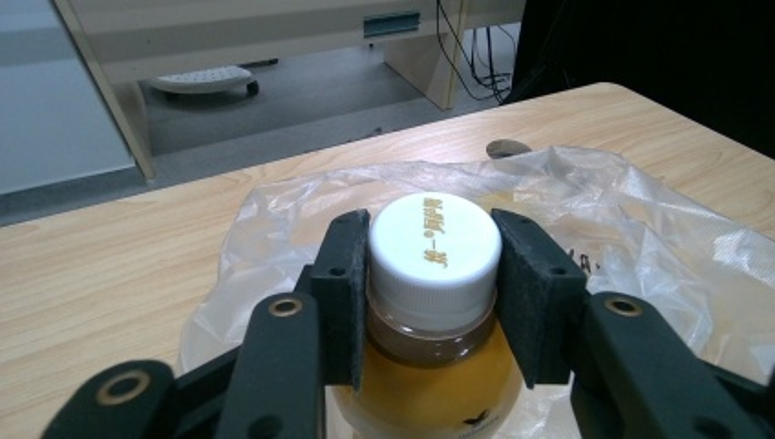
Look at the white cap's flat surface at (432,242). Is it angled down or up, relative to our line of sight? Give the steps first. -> Normal (right, down, forward): [0.01, -0.77, -0.64]
Result: up
